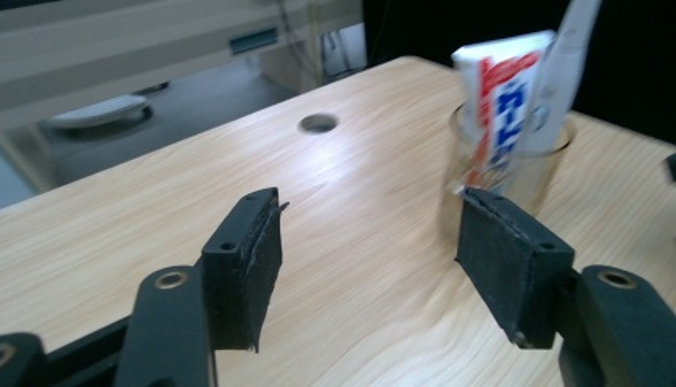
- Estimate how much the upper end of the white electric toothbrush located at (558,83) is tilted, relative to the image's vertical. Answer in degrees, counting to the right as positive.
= 18
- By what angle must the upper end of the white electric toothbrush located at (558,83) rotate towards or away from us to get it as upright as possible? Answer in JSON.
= {"turn": "towards", "degrees": 9}
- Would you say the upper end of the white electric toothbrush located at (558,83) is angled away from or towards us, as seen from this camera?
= Towards
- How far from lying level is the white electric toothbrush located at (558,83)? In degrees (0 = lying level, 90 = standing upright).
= 80 degrees
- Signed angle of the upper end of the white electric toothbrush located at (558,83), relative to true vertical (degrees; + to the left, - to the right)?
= 3
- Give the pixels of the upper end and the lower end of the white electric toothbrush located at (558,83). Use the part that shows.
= (585,0) and (535,154)
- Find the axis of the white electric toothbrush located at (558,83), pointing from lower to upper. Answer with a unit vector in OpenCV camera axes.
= [-0.01, -0.85, -0.53]
